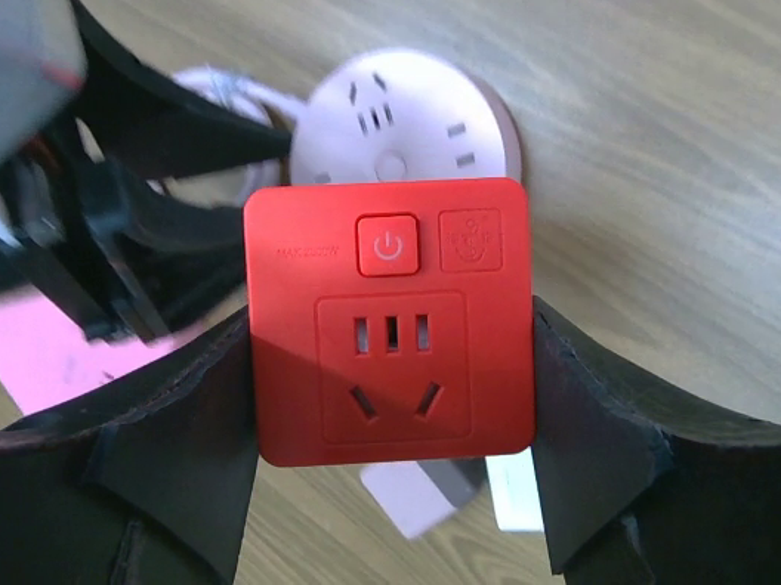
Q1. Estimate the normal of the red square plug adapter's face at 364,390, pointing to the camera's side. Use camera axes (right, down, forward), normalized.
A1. x=-0.02, y=0.10, z=-0.99

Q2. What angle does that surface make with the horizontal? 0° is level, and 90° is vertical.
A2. 22°

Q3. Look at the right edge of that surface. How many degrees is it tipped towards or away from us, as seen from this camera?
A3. 4° towards us

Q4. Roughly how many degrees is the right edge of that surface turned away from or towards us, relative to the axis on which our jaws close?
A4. 2° away from us

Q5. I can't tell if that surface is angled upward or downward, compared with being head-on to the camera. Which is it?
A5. Downward

